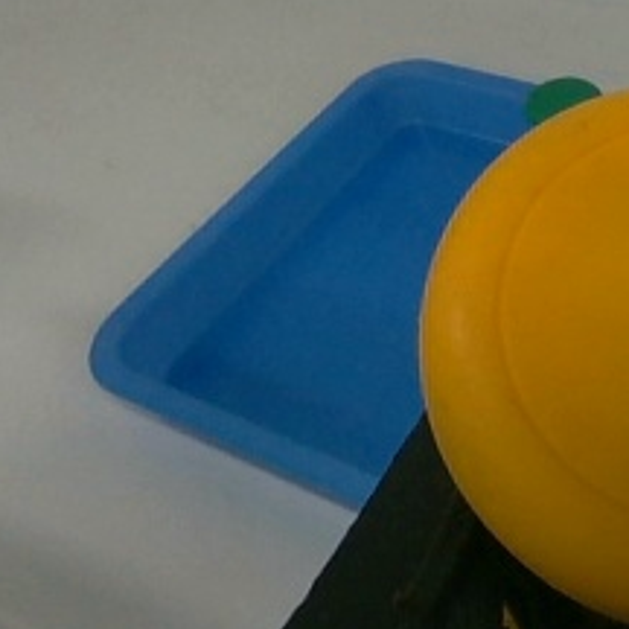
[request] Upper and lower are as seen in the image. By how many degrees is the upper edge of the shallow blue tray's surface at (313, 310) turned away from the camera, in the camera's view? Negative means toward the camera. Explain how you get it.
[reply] Normal (right, down, forward): (-0.25, -0.68, -0.69)
Result: 45
